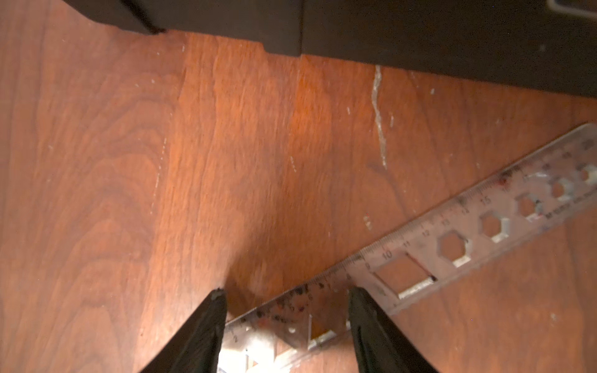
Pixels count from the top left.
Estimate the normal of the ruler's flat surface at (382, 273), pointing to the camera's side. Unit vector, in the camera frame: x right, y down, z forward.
(0.01, -0.01, -1.00)
